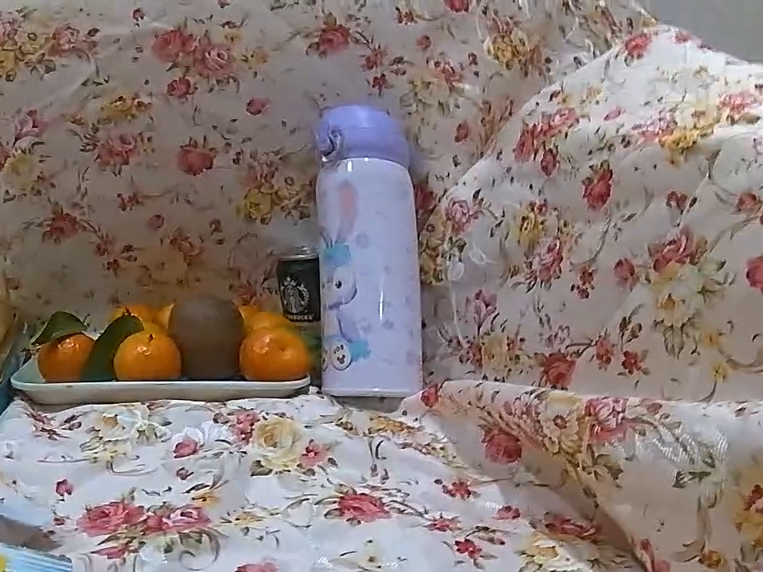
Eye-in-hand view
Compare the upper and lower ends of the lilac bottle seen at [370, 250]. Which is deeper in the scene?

Upper.

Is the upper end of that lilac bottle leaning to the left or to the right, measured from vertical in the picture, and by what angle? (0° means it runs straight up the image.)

1° left.

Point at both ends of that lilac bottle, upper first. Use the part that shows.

[364, 105] and [368, 397]

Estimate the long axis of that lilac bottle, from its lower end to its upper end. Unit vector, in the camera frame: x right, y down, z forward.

x=0.03, y=-0.98, z=0.20

